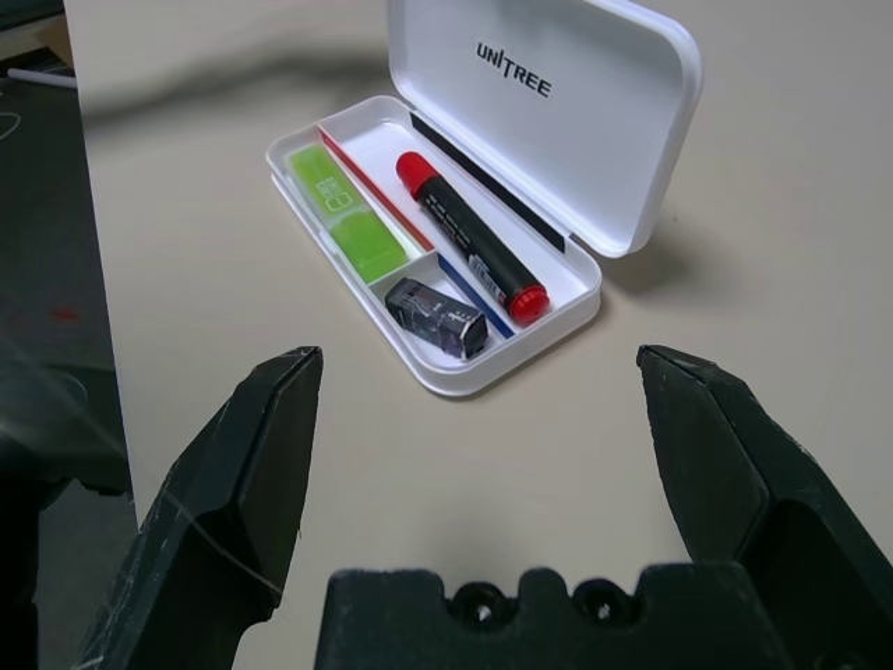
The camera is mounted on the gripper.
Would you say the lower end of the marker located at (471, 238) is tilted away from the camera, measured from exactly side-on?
no
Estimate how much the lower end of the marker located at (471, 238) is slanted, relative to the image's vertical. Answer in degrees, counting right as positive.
40
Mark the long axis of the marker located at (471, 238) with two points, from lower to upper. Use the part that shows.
(538, 318) and (402, 155)
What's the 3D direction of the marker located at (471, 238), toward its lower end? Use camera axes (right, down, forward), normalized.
[0.45, 0.68, -0.58]
